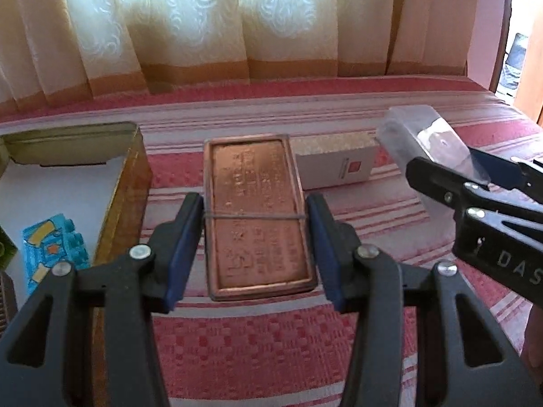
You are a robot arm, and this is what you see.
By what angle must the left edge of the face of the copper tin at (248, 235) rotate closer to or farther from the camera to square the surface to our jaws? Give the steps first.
Normal (right, down, forward): [0.06, -0.40, -0.92]
Line between the fingertips: [1.00, -0.01, 0.08]
Result: Turn it closer to the camera by 1°.
